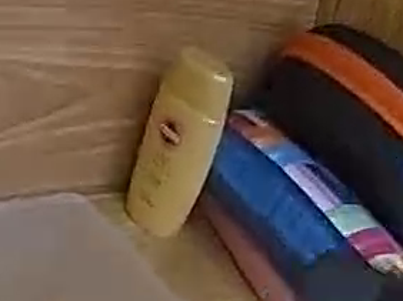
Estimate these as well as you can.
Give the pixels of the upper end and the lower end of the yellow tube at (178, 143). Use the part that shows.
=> (206, 53) and (145, 232)
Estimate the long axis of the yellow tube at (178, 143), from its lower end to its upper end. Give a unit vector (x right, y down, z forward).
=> (0.36, -0.85, -0.39)
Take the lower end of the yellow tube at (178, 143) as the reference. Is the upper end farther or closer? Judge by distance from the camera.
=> Closer.
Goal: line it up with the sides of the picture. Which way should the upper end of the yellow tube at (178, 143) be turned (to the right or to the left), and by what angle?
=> Turn it left by 19°.
